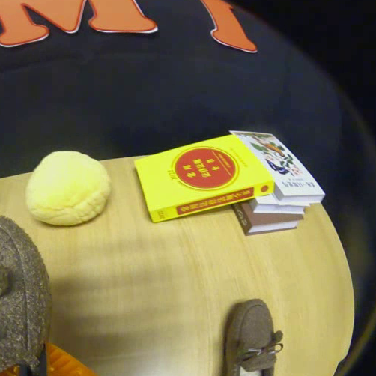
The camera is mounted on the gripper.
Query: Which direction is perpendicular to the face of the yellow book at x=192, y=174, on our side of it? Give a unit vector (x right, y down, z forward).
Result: [-0.13, -0.68, -0.73]
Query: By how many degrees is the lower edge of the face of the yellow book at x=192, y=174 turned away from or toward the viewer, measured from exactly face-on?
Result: toward the viewer by 46 degrees
